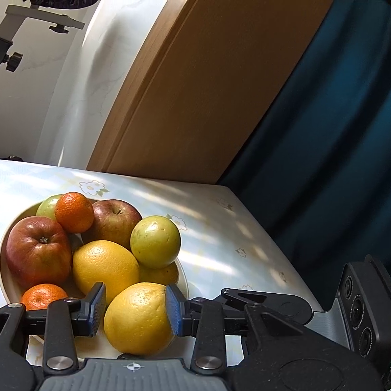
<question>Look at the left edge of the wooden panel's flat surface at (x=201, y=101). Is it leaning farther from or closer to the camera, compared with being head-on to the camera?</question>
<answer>closer</answer>
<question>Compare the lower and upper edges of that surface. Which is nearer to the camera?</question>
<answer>upper</answer>
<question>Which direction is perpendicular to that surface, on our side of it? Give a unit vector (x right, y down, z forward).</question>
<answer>[0.51, 0.67, -0.54]</answer>
